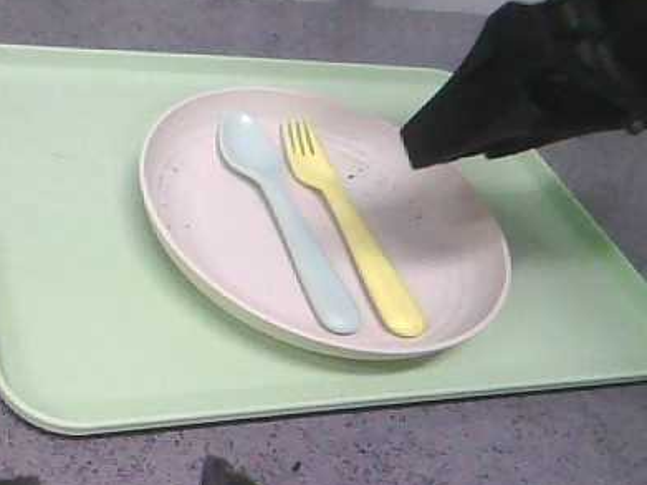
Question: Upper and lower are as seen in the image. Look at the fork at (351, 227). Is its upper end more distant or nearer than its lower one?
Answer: More distant.

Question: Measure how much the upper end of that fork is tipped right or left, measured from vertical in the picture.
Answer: 31 deg left.

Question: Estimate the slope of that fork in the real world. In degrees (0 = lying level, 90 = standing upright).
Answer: 2 deg.

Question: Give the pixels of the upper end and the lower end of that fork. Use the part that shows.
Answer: (287, 120) and (416, 336)

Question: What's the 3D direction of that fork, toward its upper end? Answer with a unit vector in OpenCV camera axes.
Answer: x=-0.38, y=-0.69, z=0.62

